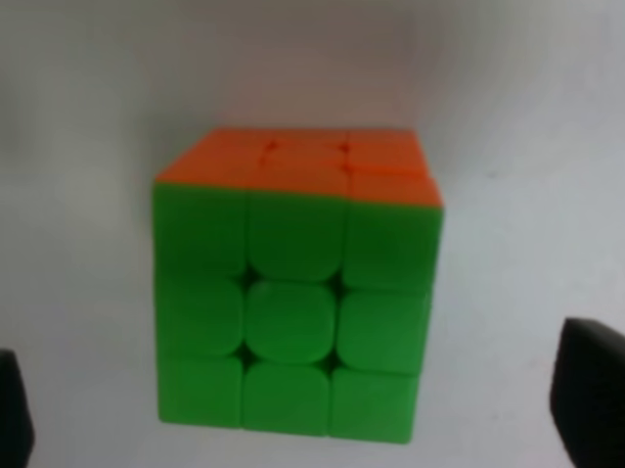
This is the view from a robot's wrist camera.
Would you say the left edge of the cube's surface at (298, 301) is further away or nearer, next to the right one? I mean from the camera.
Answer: further away
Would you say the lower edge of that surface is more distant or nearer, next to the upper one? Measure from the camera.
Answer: more distant
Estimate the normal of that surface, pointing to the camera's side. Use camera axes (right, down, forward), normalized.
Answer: [-0.11, 0.35, -0.93]
